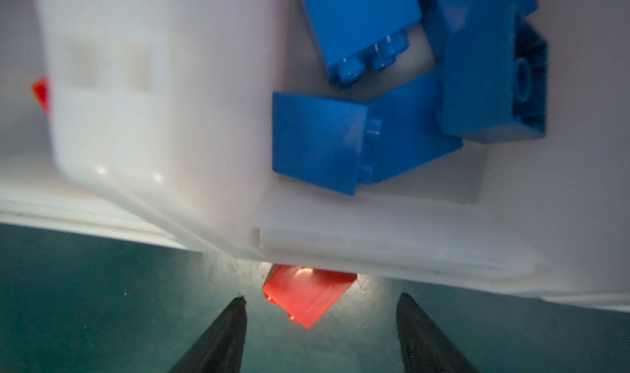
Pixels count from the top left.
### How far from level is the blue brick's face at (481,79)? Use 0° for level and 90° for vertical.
60 deg.

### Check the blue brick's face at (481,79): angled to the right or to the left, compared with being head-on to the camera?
Left.

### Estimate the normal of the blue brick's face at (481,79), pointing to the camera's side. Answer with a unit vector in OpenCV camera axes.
[-0.89, 0.06, -0.45]

